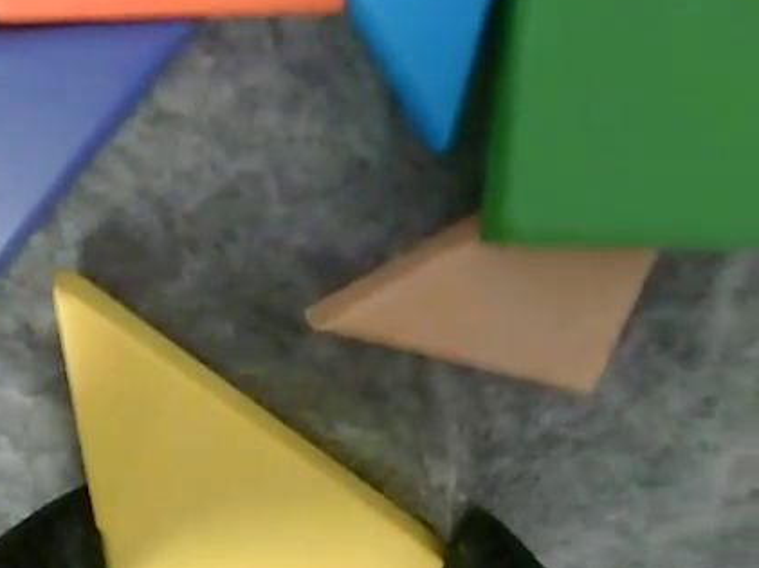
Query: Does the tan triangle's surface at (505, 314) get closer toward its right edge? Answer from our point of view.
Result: no
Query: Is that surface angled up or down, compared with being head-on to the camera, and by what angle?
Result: down by 22°
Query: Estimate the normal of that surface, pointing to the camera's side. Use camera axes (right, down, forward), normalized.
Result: [0.17, 0.32, -0.93]
